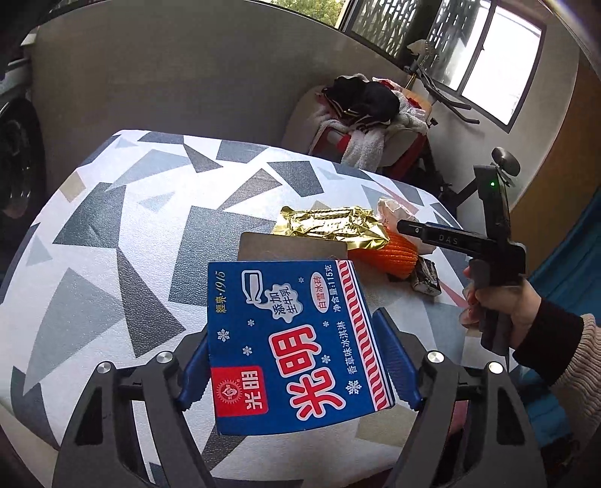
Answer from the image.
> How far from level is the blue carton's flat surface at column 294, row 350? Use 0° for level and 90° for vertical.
11 degrees
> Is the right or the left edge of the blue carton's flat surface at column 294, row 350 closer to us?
left
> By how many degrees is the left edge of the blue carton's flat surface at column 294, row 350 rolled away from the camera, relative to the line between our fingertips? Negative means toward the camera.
-9
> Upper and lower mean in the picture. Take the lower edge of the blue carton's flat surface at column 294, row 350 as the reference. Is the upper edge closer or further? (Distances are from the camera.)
further
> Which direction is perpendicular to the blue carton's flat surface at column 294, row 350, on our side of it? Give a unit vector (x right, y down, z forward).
[0.17, -0.59, -0.79]
